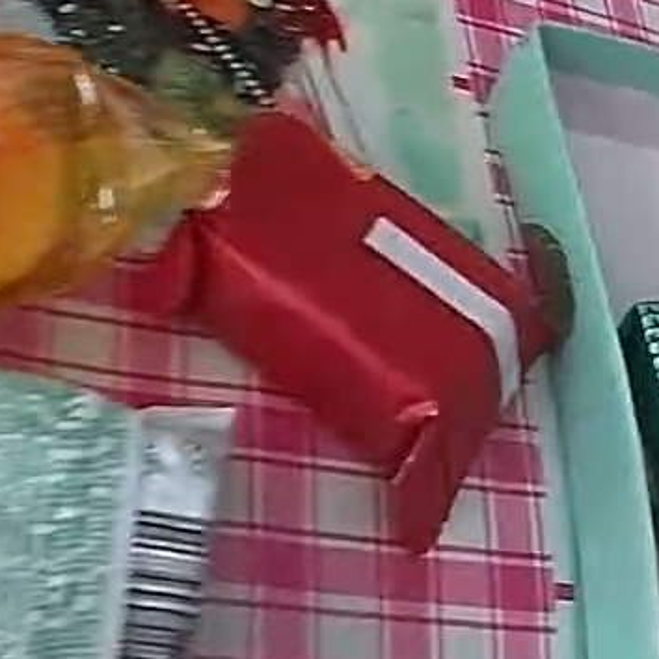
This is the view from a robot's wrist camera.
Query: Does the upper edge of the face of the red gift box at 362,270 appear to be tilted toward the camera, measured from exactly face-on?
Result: No.
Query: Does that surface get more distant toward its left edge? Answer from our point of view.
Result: No.
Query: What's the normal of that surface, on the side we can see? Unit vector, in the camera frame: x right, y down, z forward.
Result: [0.37, -0.54, -0.76]
